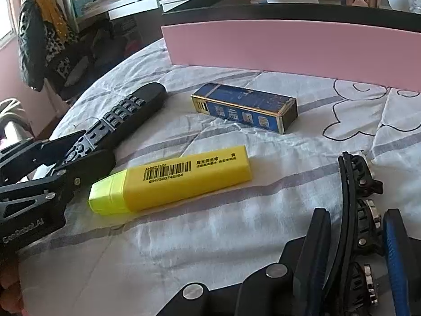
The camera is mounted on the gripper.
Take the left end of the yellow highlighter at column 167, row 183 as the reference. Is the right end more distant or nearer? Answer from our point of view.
Nearer
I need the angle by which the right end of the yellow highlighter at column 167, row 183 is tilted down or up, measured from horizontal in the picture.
16 degrees up
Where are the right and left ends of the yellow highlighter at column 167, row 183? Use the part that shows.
column 248, row 161 and column 89, row 206
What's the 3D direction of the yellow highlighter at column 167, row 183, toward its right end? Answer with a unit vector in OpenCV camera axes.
(0.96, -0.25, -0.11)
